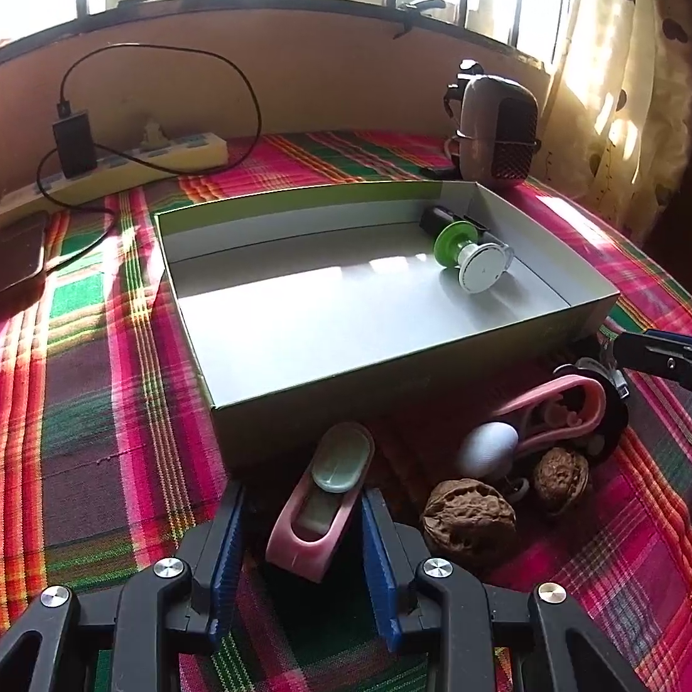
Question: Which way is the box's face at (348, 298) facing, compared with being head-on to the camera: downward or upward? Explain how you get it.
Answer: Normal (right, down, forward): x=0.13, y=-0.70, z=-0.70
Result: up

